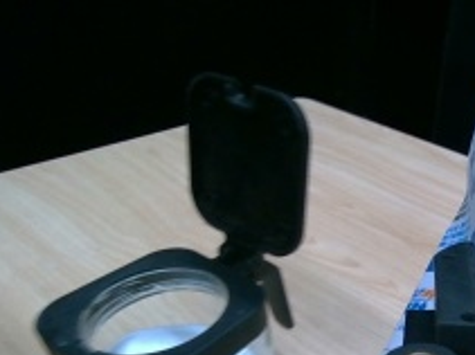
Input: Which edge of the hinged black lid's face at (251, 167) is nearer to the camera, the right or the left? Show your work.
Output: Normal (right, down, forward): x=-0.76, y=0.21, z=-0.62
Result: The right edge.
